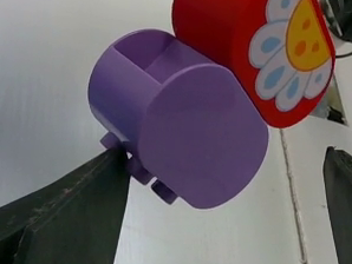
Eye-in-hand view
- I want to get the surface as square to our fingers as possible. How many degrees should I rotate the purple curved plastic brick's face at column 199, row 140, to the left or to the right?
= turn it left by 39 degrees
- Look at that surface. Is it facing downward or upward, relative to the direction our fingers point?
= up
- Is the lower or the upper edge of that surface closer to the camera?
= upper
